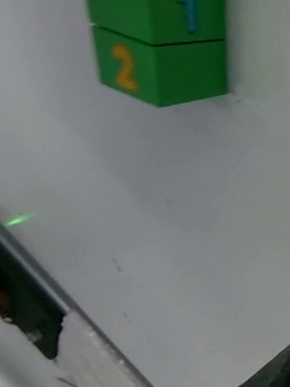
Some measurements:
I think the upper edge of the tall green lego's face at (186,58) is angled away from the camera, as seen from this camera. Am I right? No.
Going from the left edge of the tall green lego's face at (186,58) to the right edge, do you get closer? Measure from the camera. No.
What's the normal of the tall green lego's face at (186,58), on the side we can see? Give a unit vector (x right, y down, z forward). (0.54, 0.35, -0.76)
